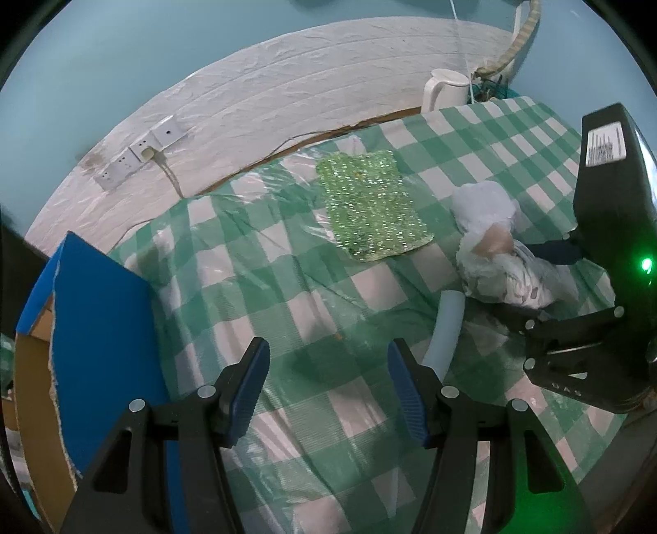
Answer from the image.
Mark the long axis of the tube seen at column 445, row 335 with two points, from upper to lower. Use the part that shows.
column 455, row 290 and column 432, row 378
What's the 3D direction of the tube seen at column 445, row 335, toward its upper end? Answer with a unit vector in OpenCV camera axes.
(0.35, -0.88, 0.31)
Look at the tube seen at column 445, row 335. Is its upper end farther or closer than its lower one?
Farther.
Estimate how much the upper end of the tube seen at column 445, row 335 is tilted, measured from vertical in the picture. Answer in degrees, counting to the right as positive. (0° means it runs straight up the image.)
15
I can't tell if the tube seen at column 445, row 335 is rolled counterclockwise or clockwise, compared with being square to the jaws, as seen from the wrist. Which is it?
CW.
